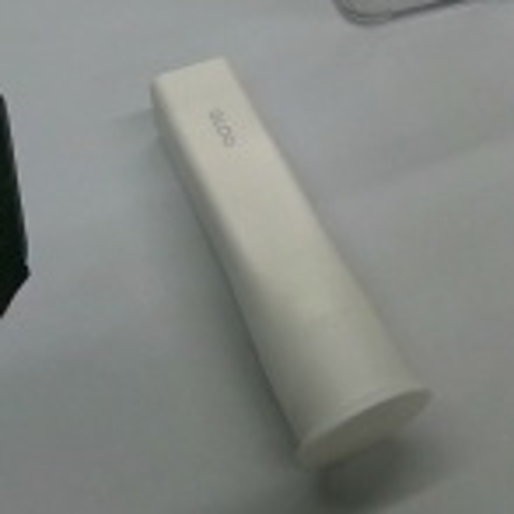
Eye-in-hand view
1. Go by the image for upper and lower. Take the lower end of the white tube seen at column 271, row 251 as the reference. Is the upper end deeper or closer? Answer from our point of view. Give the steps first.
Ends: upper column 175, row 68; lower column 373, row 442
Axis, lower to upper (right, down, forward): x=-0.41, y=-0.78, z=0.47
Result: Deeper
